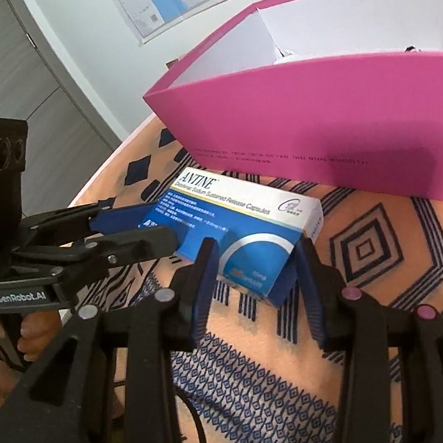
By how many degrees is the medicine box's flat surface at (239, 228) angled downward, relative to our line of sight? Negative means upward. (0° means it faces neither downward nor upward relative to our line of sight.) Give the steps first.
Normal (right, down, forward): x=-0.42, y=-0.52, z=-0.74
Result: -32
